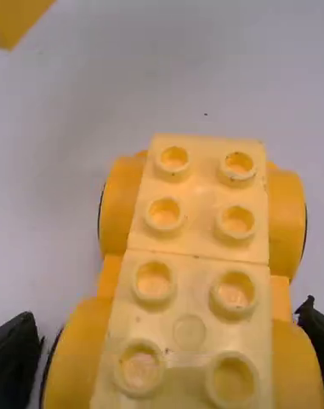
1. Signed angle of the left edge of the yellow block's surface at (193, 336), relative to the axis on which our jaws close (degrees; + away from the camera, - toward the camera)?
-2
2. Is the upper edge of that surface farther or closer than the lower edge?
farther
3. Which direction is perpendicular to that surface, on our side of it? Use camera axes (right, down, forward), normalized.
x=0.01, y=-0.54, z=-0.84
